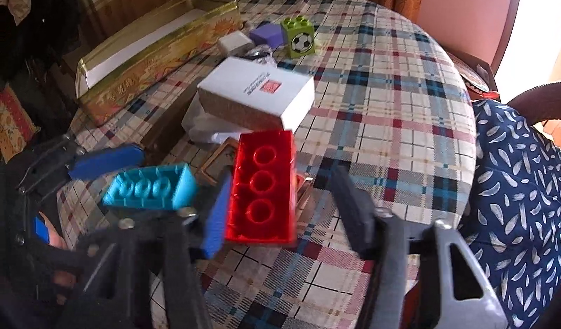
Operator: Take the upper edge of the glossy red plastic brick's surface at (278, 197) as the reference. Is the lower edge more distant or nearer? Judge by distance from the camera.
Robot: nearer
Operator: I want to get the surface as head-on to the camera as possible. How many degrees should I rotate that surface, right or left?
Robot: turn it 12 degrees right
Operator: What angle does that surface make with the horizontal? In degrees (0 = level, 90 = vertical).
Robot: 6 degrees
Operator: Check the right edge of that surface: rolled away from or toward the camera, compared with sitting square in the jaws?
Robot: toward the camera
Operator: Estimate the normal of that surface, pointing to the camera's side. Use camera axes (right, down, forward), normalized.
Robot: x=-0.20, y=-0.42, z=-0.88
